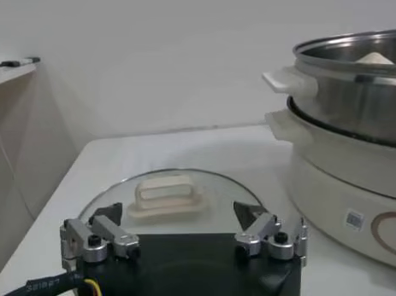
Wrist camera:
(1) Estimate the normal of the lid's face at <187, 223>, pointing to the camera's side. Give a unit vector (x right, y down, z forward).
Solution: (-0.04, -0.90, -0.44)
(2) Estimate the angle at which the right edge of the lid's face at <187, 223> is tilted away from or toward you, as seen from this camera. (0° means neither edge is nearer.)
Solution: 4° toward me.
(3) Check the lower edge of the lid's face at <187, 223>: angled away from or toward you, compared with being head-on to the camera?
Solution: Toward me.
